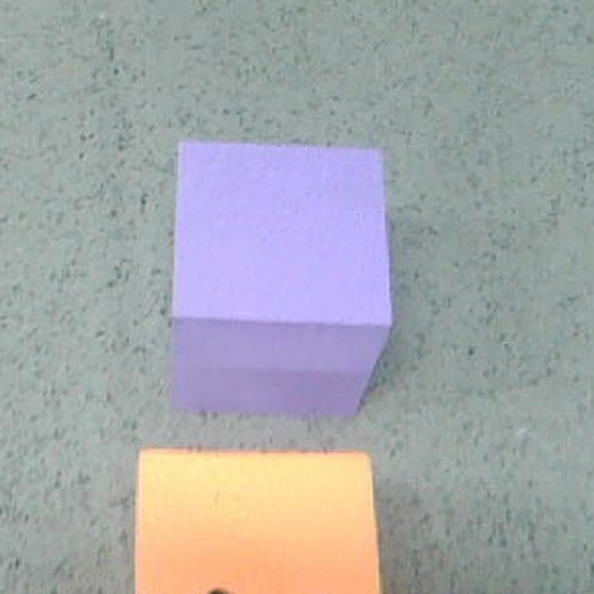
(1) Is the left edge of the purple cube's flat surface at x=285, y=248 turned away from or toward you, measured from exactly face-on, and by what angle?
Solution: 7 deg toward
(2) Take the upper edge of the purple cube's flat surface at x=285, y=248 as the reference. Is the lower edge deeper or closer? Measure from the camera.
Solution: closer
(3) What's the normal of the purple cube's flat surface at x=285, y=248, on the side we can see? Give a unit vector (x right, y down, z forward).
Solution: [0.11, -0.54, -0.83]
